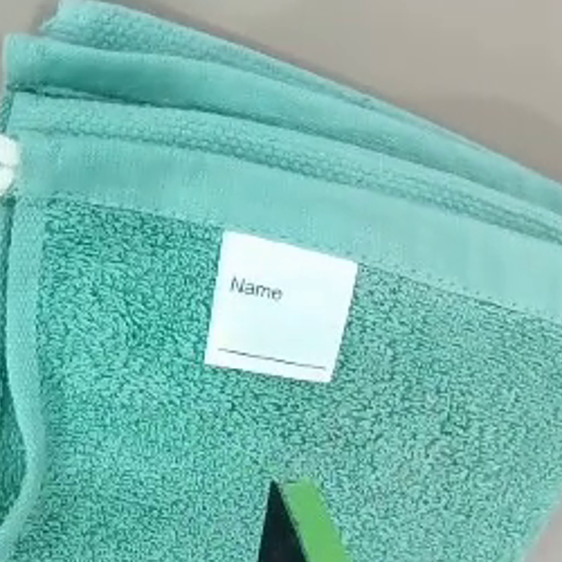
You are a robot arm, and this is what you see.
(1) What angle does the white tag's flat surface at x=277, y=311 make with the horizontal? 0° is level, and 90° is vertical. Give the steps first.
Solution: Normal (right, down, forward): (0.11, 0.32, -0.94)
Up: (0.10, 0.34, -0.93)
Result: 2 degrees.
